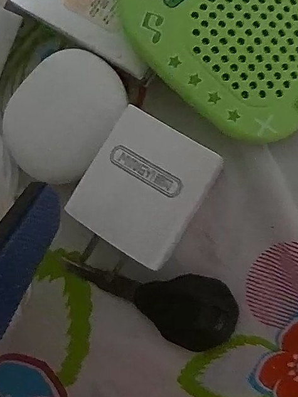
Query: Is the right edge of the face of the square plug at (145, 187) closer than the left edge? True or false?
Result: true
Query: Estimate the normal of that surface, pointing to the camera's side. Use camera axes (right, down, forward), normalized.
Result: x=-0.21, y=-0.02, z=-0.98
